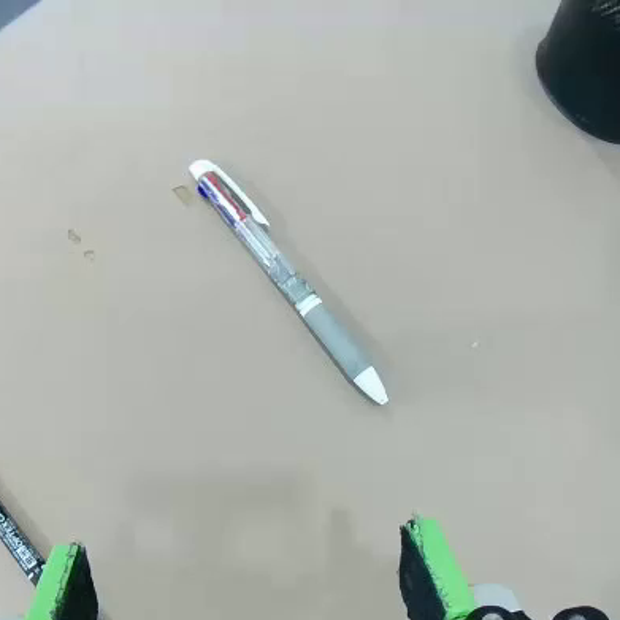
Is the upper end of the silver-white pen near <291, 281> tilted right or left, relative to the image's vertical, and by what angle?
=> 37 degrees left.
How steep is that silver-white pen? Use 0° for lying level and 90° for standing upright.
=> 2 degrees.
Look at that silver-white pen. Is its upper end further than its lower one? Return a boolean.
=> True
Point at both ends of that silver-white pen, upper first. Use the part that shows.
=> <196, 160> and <381, 405>
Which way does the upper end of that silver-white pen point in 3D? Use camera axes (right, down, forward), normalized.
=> (-0.58, -0.78, 0.23)
